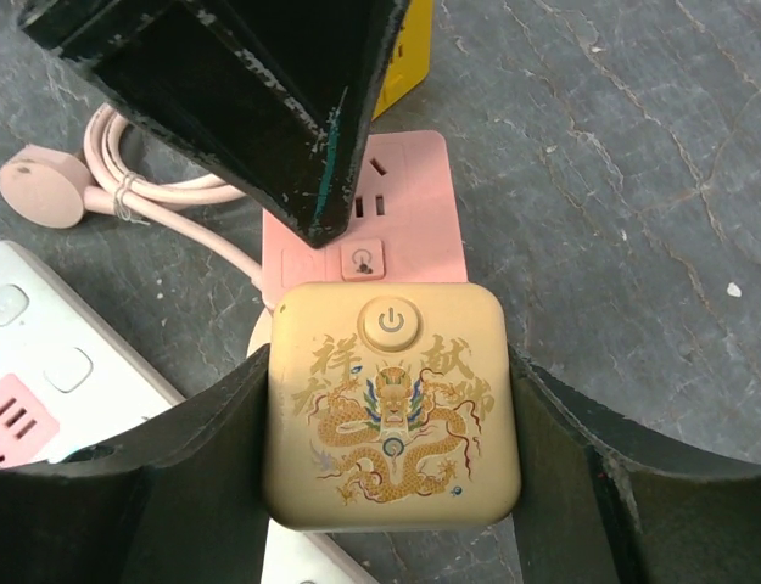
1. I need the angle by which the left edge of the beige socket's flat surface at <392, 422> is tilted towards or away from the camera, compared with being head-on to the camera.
3° towards the camera
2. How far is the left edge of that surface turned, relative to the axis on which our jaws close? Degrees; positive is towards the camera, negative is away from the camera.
4
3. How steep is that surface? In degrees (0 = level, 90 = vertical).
4°
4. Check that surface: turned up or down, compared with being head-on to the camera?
up
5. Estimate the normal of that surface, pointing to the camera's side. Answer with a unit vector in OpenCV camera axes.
(0.03, -0.41, -0.91)
